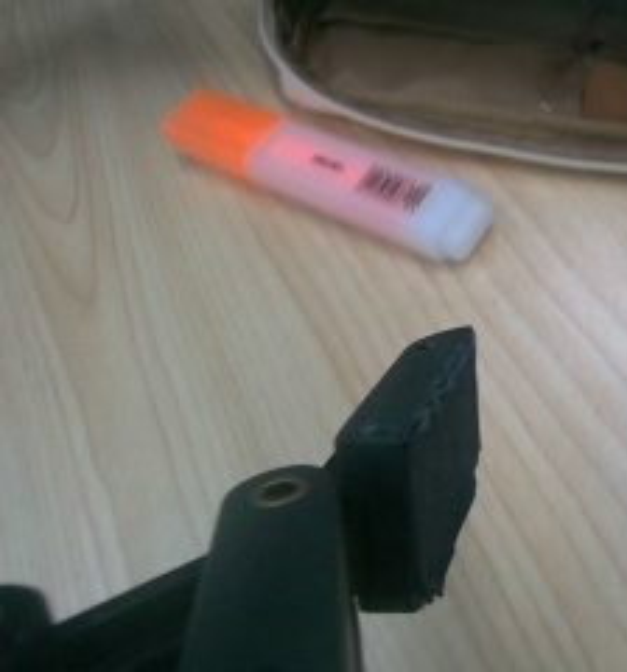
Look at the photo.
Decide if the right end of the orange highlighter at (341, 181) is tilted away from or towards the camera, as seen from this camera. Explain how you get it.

Ends: right (483, 240); left (167, 110)
Axis, left to right (right, down, forward): (0.68, 0.39, -0.62)
Result: towards

